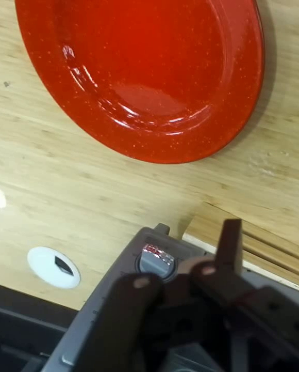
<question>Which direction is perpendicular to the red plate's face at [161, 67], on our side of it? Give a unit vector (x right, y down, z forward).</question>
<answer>x=-0.49, y=0.52, z=-0.70</answer>
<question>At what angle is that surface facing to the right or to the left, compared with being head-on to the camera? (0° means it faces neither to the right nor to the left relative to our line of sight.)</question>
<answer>to the left by 30°</answer>
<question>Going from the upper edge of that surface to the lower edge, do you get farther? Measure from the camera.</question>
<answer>yes</answer>
